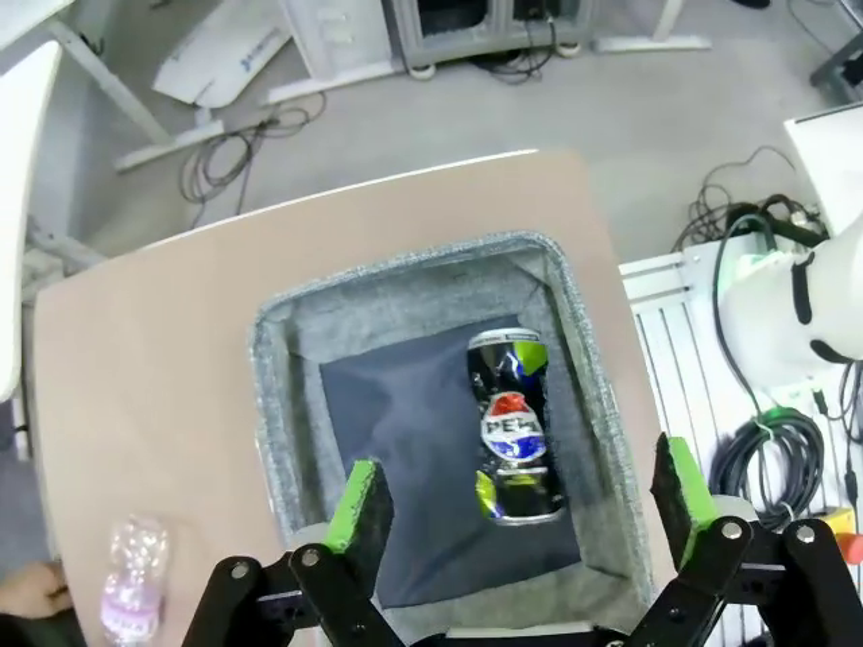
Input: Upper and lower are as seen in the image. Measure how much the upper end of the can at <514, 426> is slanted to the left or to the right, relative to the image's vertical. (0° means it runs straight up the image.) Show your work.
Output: Ends: upper <504, 328>; lower <522, 524>
Result: Left by 5°
